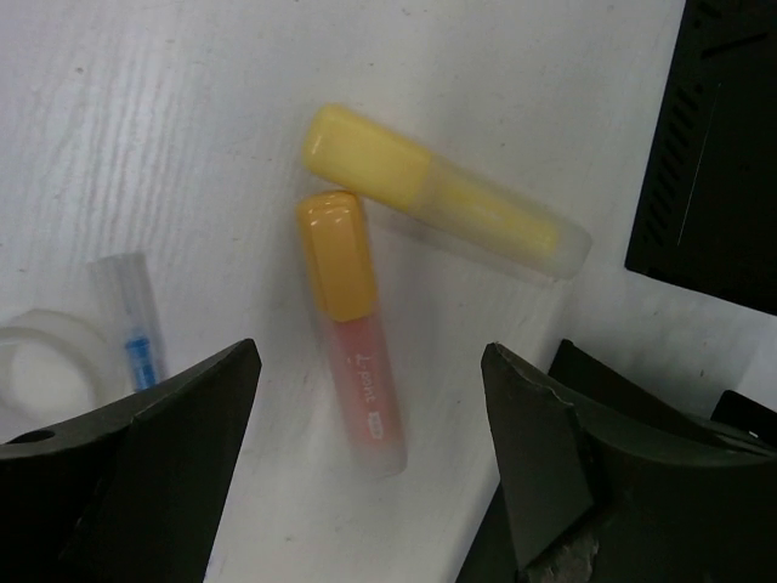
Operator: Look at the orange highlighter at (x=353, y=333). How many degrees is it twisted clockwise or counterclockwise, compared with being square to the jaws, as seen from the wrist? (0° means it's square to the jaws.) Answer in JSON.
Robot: {"direction": "counterclockwise", "degrees": 12}
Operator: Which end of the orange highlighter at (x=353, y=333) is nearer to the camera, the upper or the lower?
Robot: The upper end.
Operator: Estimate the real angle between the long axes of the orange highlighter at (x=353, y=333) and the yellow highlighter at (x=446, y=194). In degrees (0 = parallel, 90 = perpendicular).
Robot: 55 degrees.
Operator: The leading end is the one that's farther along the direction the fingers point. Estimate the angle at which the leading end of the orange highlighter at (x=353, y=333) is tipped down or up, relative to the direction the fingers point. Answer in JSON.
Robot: {"direction": "up", "degrees": 61}
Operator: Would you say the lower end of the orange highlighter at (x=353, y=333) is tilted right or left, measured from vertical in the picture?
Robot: Right.
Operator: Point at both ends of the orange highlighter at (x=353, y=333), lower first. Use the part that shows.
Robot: (x=386, y=476) and (x=321, y=193)
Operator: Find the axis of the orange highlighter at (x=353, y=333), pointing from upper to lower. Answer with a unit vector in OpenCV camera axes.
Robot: [0.18, 0.92, 0.35]
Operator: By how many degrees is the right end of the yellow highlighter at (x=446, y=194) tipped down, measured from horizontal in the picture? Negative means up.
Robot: 26
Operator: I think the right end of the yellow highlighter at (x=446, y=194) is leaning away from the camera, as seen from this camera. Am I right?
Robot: Yes.
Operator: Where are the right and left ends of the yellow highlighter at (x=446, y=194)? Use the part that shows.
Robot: (x=583, y=261) and (x=309, y=129)
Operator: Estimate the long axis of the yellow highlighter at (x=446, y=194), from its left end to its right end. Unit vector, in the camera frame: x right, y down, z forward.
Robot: [0.89, 0.34, 0.32]
